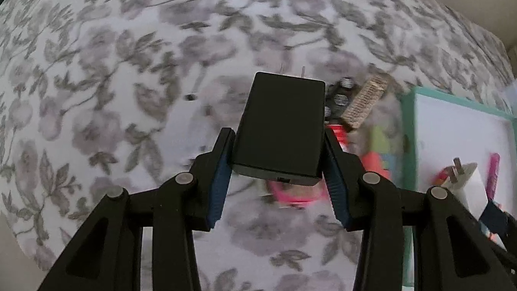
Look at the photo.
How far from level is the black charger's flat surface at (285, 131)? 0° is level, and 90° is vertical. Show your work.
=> Normal (right, down, forward): x=-0.05, y=-0.26, z=-0.96
Up: x=0.07, y=-0.23, z=-0.97
Result: 7 degrees.
